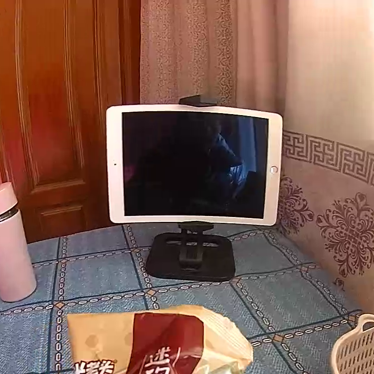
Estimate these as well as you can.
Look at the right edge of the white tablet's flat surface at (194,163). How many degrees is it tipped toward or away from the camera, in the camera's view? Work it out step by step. Normal (right, down, forward): x=0.07, y=0.10, z=-0.99
Result: away by 6°
